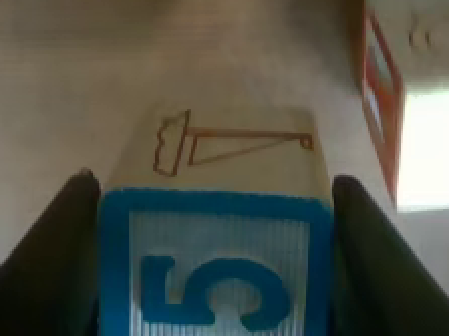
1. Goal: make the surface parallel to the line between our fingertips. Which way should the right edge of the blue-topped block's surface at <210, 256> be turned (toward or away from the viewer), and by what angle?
turn it 2 degrees away from the viewer
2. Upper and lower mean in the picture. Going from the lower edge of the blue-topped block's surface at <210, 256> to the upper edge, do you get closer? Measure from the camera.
yep
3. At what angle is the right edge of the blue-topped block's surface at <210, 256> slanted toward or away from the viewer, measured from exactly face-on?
3 degrees toward
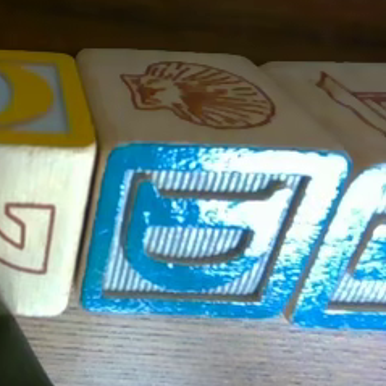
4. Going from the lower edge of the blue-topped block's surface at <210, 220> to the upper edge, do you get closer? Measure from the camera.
yep
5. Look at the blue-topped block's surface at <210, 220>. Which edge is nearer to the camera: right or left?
left
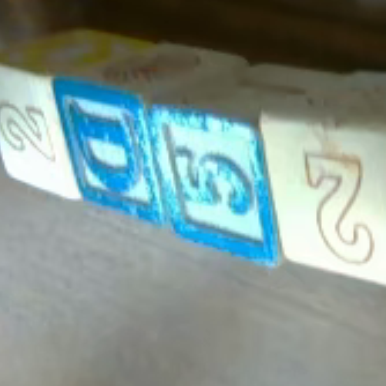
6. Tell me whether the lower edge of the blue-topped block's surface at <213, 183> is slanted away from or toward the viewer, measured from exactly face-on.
away
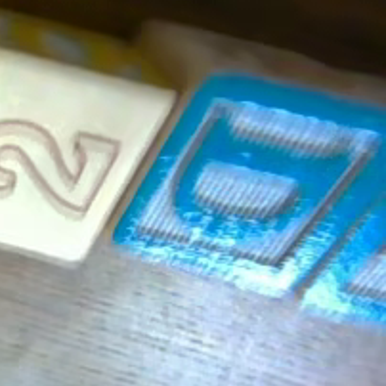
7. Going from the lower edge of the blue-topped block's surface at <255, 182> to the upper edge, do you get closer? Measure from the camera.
yep
